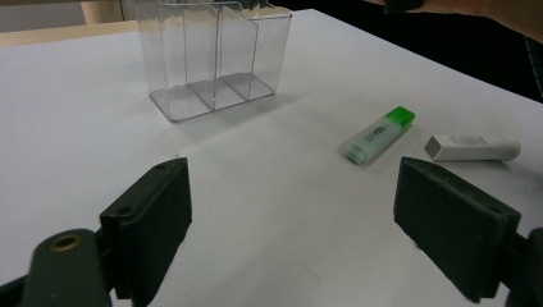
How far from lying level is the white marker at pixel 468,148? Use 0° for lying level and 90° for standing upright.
3 degrees
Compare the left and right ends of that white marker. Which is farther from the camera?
the right end
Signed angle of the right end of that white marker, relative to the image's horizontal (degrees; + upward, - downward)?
0
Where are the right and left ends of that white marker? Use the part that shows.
520,148 and 424,148
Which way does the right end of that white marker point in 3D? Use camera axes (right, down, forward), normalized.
[0.99, 0.00, 0.15]
